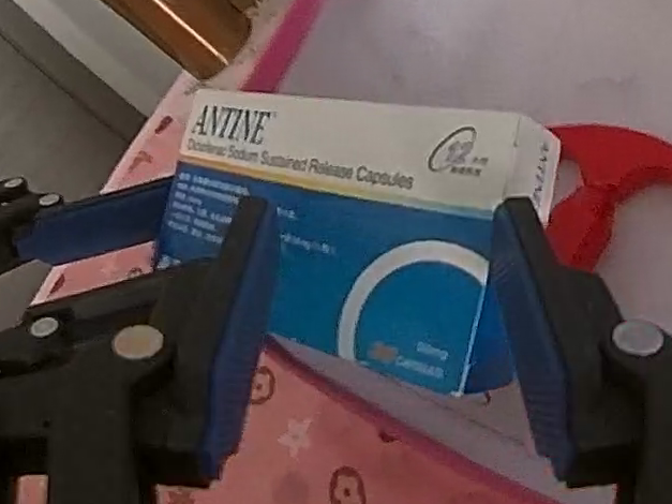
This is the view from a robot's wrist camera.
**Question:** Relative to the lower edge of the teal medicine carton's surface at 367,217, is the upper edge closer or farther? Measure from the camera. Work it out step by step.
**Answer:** Normal (right, down, forward): x=-0.60, y=-0.16, z=-0.79
Result: farther

